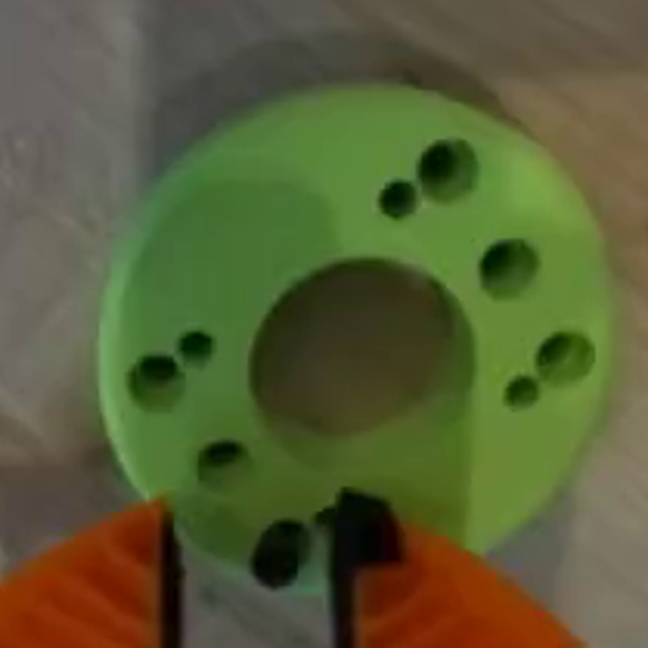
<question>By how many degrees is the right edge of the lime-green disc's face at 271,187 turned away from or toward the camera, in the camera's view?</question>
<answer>away from the camera by 6°</answer>
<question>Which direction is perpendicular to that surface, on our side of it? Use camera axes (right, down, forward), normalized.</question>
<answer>(0.15, 0.16, -0.98)</answer>
